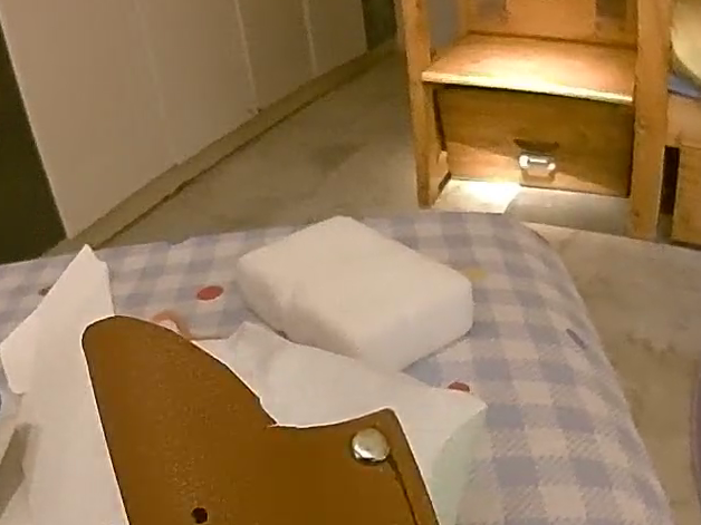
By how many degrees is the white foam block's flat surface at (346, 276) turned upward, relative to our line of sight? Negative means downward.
58
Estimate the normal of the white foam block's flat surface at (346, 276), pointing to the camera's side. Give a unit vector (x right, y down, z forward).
[-0.13, -0.85, -0.51]
